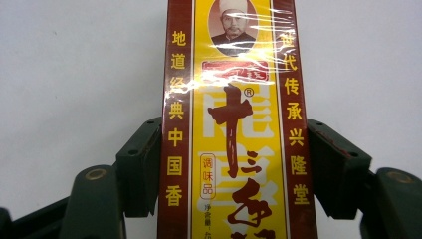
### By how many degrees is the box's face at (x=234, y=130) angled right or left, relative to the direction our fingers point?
left by 1 degree

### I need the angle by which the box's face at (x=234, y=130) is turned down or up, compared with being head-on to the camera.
up by 7 degrees

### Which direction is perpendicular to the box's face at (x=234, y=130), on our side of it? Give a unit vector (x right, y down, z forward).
(-0.01, -0.18, -0.98)

